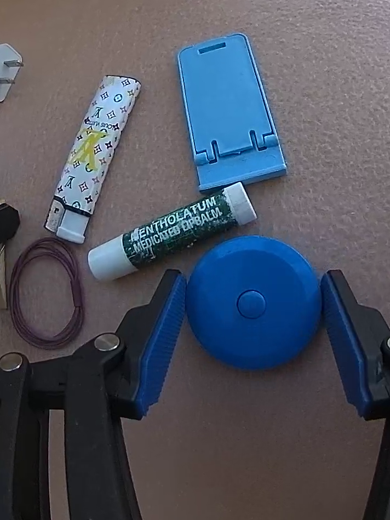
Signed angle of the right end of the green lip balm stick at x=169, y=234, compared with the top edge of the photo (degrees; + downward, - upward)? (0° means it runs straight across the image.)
-24
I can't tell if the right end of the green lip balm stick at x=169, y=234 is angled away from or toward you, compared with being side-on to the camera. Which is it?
toward me
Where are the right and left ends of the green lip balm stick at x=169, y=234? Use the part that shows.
x=248, y=198 and x=90, y=270
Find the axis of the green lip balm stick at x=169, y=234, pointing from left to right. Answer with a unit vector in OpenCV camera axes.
(0.89, -0.39, -0.23)
